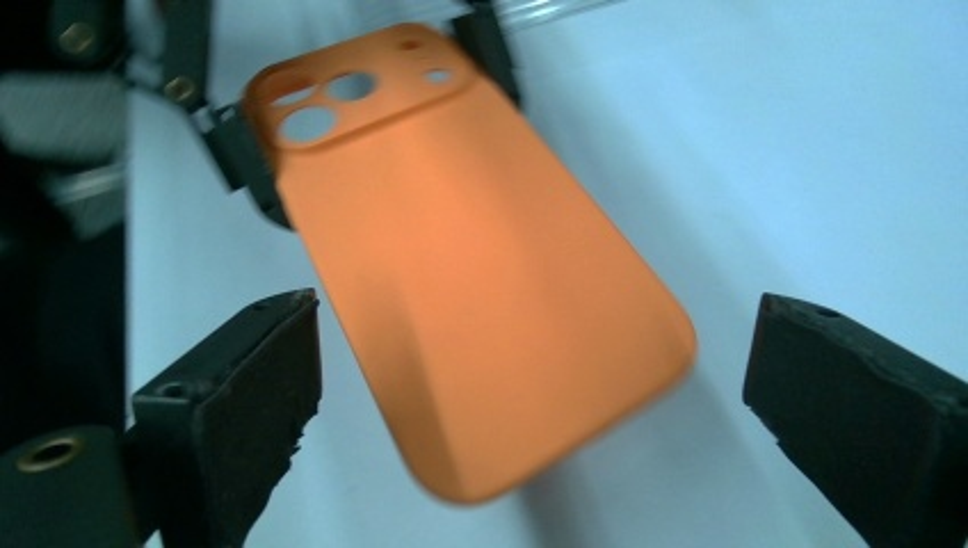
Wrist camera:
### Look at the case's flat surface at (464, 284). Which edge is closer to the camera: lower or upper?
Lower

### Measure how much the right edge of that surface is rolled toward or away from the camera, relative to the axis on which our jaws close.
Toward by 2 deg

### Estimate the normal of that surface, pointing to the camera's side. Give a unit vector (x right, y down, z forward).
[-0.02, -0.48, -0.88]

